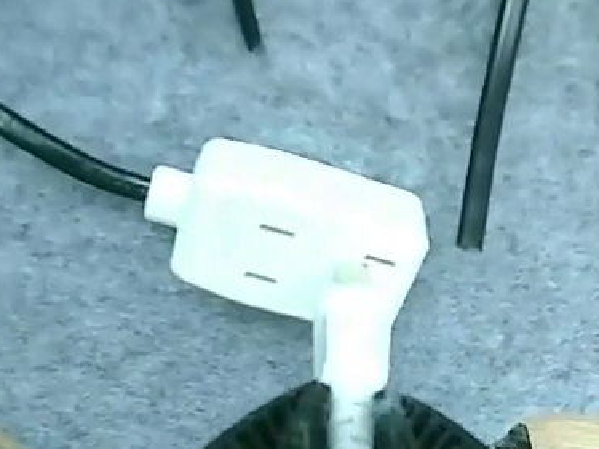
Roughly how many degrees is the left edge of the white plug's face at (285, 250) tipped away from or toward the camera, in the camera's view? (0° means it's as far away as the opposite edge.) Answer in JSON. {"direction": "away", "degrees": 7}
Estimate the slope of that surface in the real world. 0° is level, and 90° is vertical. 4 degrees.
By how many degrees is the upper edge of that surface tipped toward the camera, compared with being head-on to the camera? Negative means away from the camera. 33
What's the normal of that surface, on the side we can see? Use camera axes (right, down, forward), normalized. (-0.09, 0.51, -0.86)
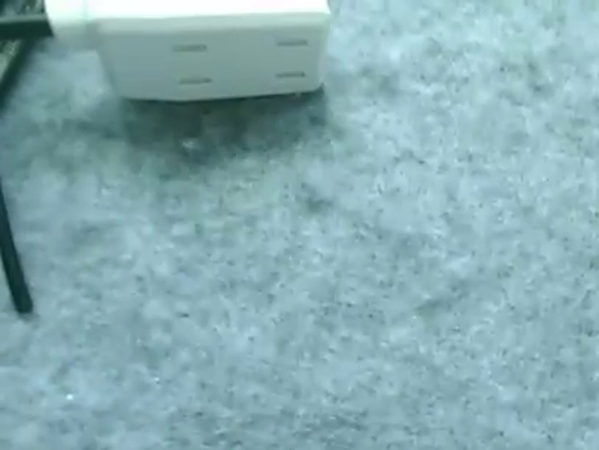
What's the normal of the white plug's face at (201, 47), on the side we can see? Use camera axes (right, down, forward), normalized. (0.07, 0.75, -0.66)
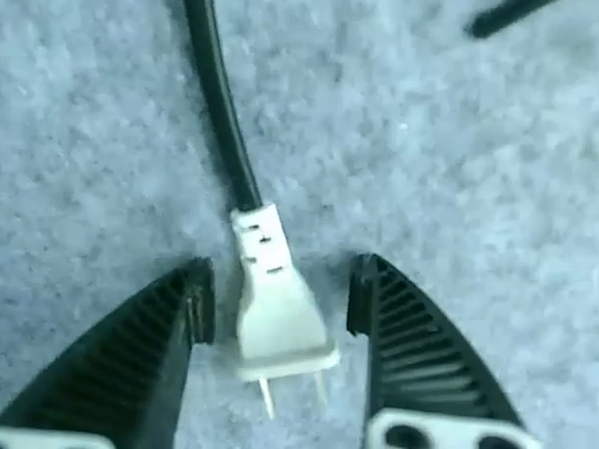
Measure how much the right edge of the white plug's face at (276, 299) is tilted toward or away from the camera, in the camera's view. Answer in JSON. {"direction": "away", "degrees": 7}
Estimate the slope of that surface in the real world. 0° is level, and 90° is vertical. 3 degrees.
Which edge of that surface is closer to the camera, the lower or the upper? The upper edge.
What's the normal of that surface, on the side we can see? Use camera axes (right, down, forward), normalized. (0.15, 0.46, -0.87)
